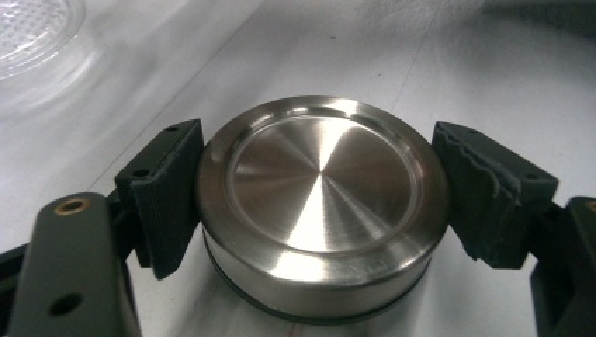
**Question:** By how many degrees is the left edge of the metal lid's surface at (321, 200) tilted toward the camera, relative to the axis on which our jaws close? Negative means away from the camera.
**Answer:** 2

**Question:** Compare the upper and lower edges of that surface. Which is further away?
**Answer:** the upper edge

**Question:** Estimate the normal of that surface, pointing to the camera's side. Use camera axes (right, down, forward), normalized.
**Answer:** [0.03, -0.58, -0.81]

